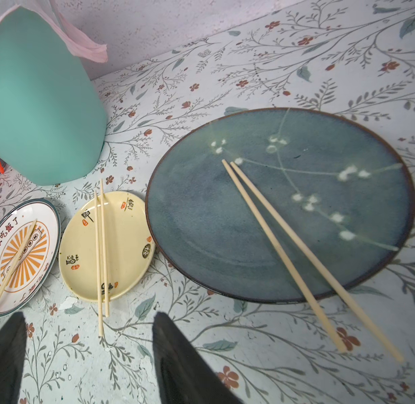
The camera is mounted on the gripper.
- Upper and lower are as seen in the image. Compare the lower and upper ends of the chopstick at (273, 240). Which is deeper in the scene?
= Upper
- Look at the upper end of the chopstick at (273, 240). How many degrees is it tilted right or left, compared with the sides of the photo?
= 32 degrees left
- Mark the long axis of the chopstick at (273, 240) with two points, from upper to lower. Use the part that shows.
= (222, 159) and (344, 352)
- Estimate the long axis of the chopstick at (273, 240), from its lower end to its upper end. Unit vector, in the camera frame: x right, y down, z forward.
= [-0.30, -0.70, 0.65]
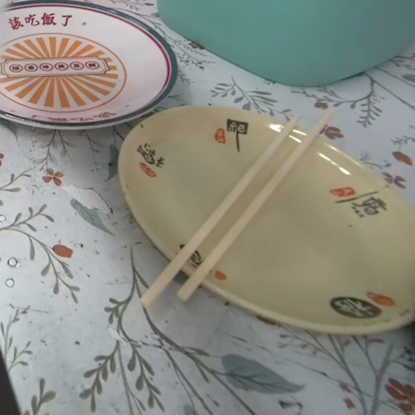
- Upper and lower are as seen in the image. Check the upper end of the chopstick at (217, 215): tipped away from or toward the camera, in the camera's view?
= Away
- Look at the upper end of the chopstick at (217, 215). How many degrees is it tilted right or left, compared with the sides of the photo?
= 40 degrees right
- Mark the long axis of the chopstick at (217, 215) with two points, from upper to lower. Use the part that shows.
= (299, 115) and (142, 305)
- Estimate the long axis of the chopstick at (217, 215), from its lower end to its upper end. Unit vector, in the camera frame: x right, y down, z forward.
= [0.42, -0.52, 0.74]
